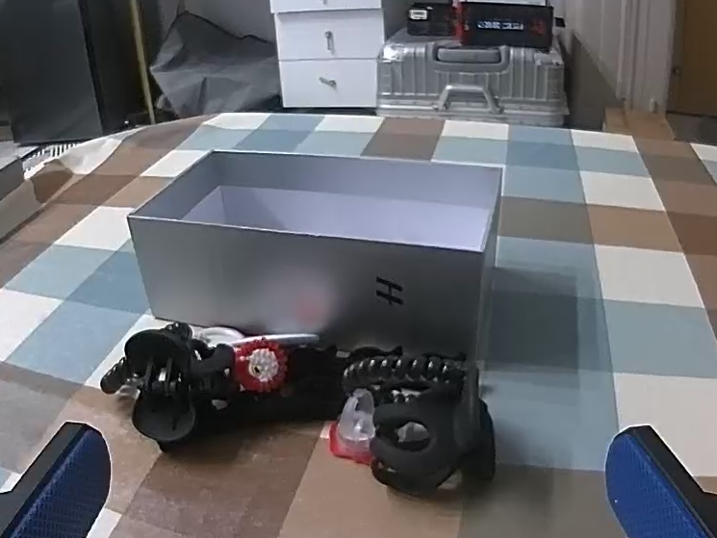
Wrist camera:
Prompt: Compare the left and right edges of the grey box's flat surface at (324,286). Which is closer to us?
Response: right

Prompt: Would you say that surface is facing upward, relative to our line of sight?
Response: no

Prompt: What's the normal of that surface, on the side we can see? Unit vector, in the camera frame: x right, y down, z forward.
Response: (-0.27, 0.51, -0.82)

